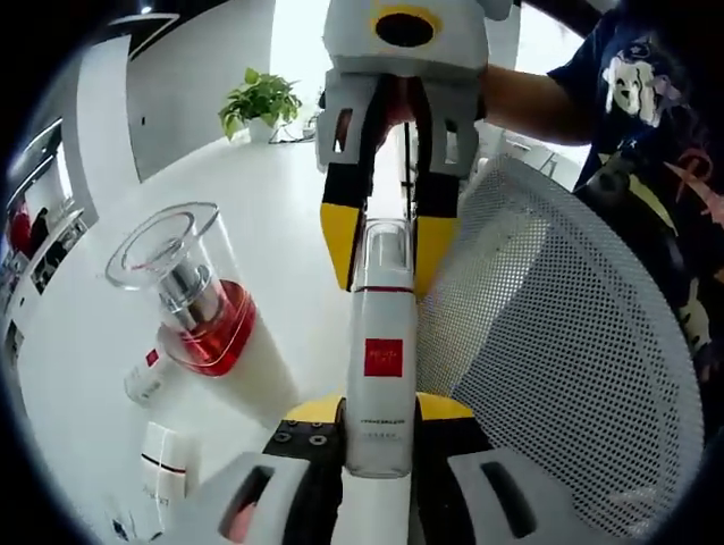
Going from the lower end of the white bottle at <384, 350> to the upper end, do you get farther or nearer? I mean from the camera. farther
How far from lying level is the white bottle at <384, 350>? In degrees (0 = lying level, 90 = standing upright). 18 degrees
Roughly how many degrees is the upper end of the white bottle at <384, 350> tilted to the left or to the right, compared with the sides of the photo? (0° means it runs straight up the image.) to the right by 2 degrees
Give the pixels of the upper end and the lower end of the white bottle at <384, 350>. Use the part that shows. <386, 220> and <379, 478>
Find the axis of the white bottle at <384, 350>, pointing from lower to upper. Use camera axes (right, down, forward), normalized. (0.06, -0.87, 0.48)
